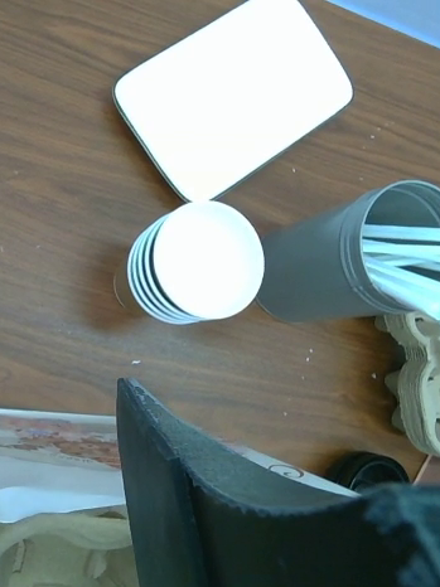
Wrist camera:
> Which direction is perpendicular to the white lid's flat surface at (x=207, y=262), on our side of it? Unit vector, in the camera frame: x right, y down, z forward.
x=0.46, y=-0.08, z=-0.88
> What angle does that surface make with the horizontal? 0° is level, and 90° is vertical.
2 degrees
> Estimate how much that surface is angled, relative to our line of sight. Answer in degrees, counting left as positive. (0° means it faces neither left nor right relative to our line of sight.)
-26
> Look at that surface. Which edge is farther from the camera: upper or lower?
upper
